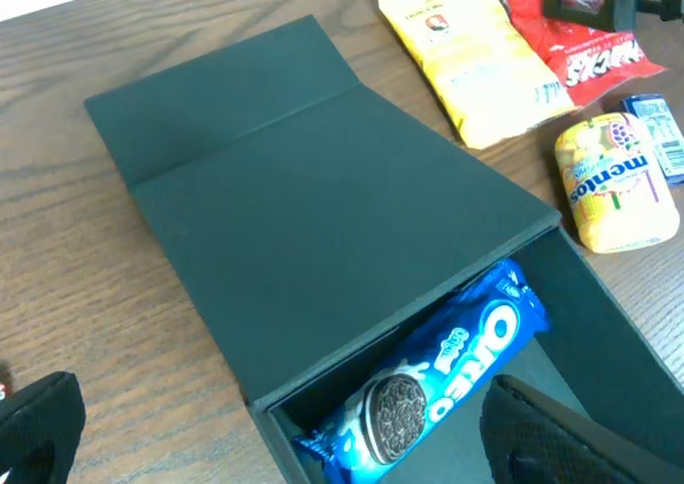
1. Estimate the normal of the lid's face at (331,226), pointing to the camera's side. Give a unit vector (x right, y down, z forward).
x=0.02, y=-0.66, z=-0.75
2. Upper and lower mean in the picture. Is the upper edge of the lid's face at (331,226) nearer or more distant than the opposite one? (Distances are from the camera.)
More distant.
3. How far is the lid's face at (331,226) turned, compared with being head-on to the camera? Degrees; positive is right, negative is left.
0
